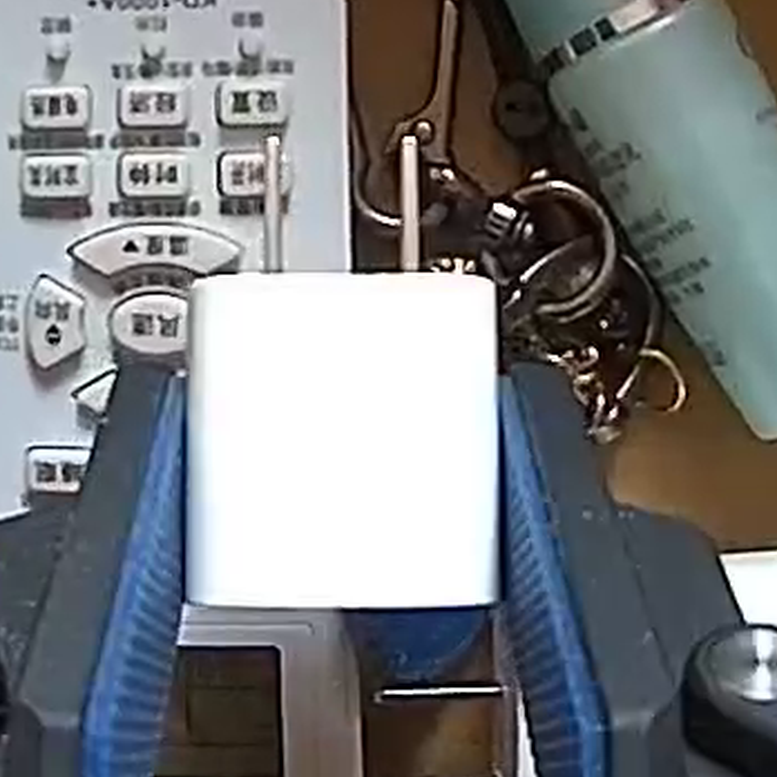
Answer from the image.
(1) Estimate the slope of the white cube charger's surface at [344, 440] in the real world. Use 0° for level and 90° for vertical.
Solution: 13 degrees.
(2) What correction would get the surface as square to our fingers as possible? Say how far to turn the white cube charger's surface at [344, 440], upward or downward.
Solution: Turn it 41 degrees down.
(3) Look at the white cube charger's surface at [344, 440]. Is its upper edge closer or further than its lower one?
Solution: Further.
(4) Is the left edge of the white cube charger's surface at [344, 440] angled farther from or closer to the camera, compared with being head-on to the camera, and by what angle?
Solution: 0 degrees.
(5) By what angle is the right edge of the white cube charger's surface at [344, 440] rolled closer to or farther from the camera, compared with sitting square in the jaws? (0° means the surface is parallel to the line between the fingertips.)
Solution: 0 degrees.
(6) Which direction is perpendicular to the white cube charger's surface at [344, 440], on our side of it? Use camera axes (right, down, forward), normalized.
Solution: x=0.03, y=-0.21, z=-0.98
